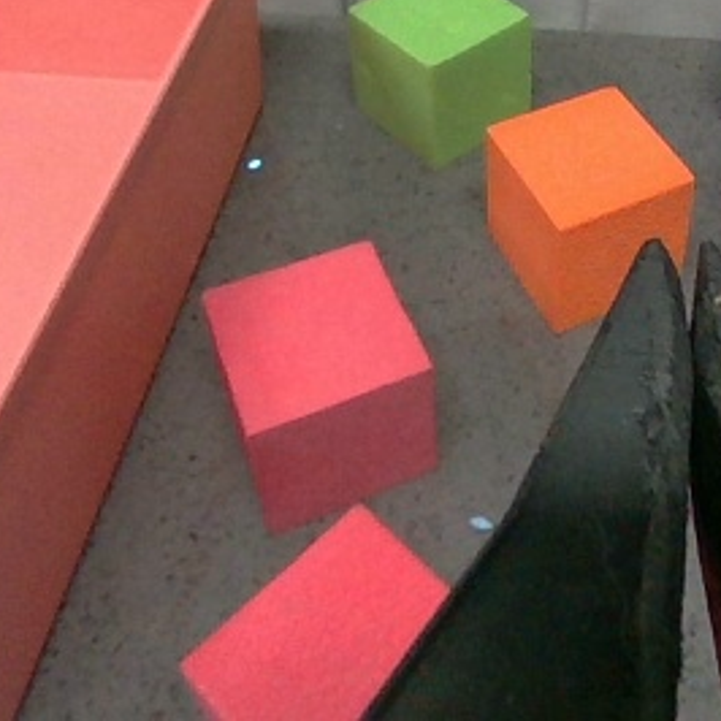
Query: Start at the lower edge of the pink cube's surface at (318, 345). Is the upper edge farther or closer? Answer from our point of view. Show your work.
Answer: Normal (right, down, forward): [-0.10, -0.61, -0.79]
Result: Farther
